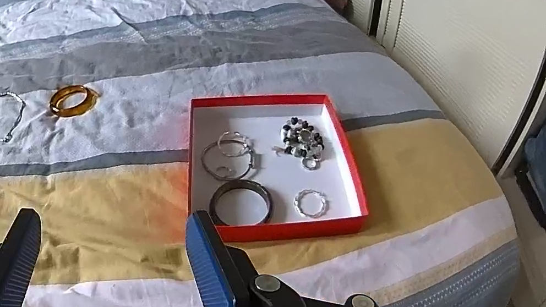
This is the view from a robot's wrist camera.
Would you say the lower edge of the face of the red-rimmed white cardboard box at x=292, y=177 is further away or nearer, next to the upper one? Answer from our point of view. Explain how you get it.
Normal (right, down, forward): x=0.13, y=-0.66, z=-0.74
Result: nearer
